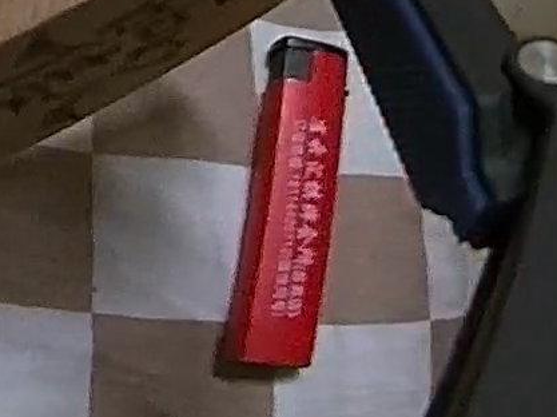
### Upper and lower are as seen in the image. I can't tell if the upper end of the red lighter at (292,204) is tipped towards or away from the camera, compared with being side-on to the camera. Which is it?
Away

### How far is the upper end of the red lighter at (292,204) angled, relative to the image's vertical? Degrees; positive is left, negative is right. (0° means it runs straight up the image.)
-7

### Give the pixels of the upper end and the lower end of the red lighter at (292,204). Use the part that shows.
(307,38) and (269,366)

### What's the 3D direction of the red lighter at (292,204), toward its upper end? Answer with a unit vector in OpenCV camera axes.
[0.08, -0.98, 0.18]

